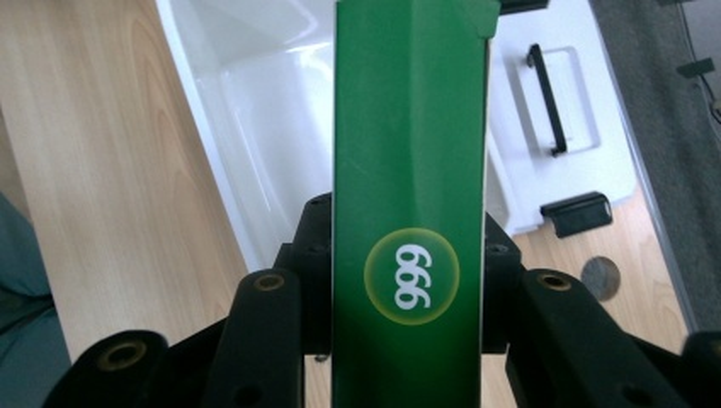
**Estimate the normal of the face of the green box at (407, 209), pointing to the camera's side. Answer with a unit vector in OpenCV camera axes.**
(-0.05, 0.05, -1.00)

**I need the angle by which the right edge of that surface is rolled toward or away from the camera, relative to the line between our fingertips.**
3 degrees toward

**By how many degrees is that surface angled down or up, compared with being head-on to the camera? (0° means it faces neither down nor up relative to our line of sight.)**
4 degrees down

